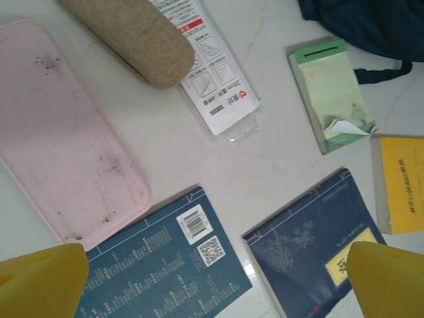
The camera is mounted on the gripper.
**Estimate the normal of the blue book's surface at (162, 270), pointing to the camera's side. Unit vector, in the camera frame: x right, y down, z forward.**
x=0.36, y=-0.13, z=-0.92

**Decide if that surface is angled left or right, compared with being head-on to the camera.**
Right

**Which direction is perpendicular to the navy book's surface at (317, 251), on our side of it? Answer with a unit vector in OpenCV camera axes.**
x=0.31, y=-0.18, z=-0.93

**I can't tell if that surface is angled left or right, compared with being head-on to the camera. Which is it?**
Right

